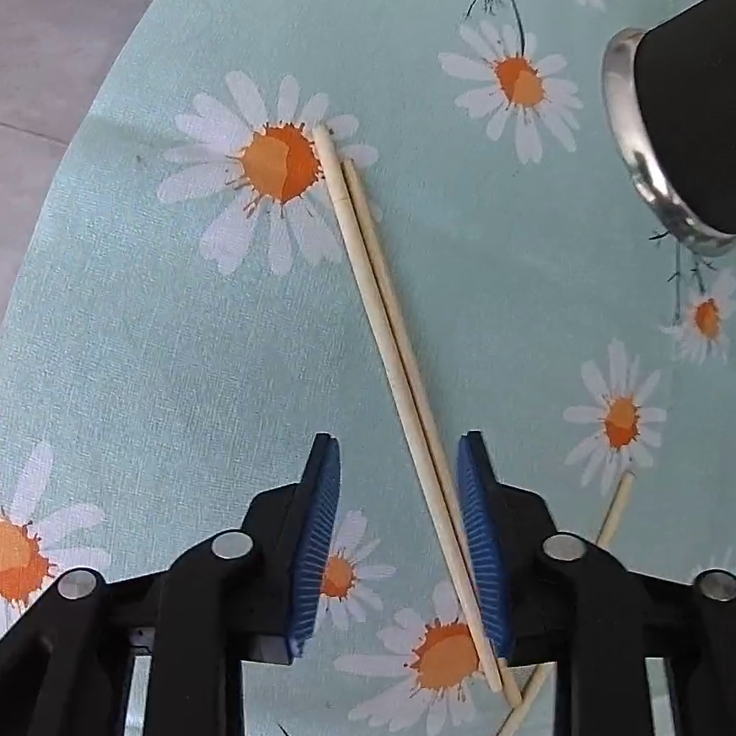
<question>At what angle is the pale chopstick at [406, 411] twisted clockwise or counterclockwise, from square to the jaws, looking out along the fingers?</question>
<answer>counterclockwise by 18 deg</answer>
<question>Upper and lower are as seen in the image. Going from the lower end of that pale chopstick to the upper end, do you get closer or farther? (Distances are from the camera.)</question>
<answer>closer</answer>
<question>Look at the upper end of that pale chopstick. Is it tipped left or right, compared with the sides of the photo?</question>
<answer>left</answer>
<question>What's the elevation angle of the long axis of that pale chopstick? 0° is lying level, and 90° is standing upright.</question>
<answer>1 deg</answer>
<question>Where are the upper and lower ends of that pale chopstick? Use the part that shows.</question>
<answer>[320, 126] and [497, 691]</answer>
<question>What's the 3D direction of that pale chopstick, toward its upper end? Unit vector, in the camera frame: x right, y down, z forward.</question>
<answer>(-0.30, -0.95, -0.11)</answer>
